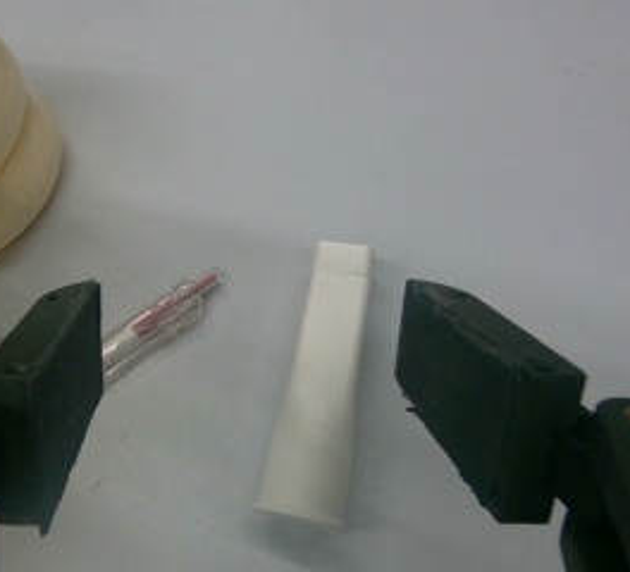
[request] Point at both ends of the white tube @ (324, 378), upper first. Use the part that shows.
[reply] (347, 244) and (300, 520)
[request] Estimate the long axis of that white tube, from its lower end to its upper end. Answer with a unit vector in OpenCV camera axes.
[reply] x=0.16, y=-0.88, z=0.45
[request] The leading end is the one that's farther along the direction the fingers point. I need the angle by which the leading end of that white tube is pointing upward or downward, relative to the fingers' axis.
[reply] Up by 48°.
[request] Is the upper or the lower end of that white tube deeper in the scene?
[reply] Upper.
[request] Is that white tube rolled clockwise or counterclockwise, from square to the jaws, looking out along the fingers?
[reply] CW.
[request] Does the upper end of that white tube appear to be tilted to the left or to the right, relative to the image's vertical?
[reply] Right.
